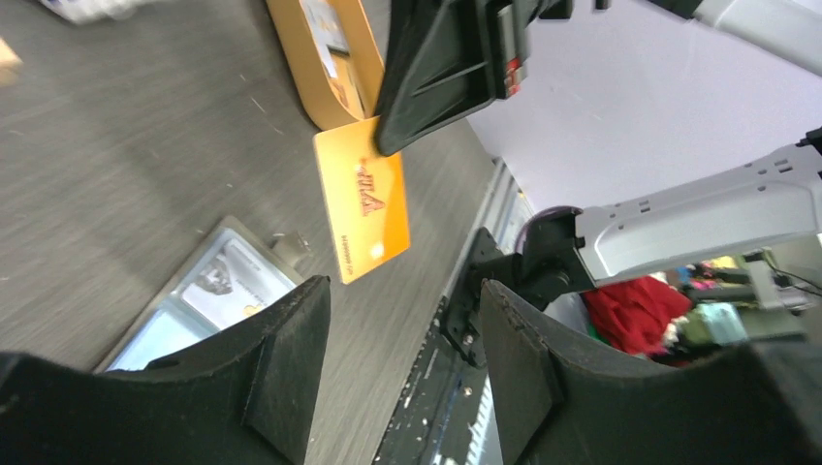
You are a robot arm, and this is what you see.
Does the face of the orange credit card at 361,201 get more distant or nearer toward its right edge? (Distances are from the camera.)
more distant

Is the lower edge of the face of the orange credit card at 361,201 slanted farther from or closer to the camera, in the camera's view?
farther from the camera

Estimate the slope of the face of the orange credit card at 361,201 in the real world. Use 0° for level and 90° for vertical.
32 deg

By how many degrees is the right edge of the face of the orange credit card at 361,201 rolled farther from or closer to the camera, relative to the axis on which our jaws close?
46 deg farther from the camera

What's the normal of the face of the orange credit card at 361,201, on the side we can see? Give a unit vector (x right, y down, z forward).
[0.72, 0.23, -0.66]

